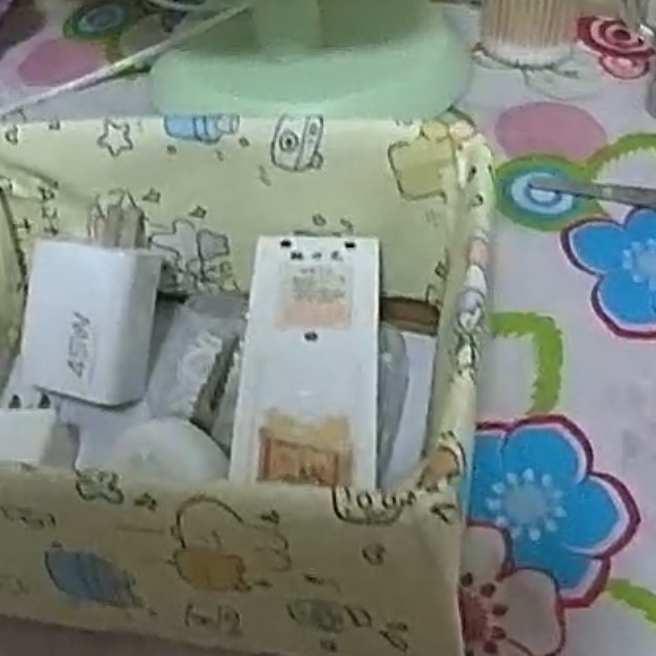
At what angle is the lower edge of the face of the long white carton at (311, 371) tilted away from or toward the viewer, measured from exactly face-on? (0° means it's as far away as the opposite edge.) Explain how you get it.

Normal (right, down, forward): x=-0.02, y=-0.68, z=-0.74
Result: toward by 40°

